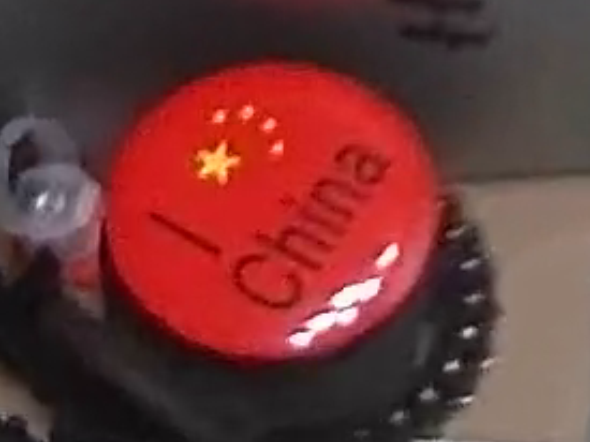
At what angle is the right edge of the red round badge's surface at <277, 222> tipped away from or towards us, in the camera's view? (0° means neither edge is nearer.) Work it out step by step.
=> Normal (right, down, forward): [-0.06, -0.42, -0.91]
Result: 4° towards us.
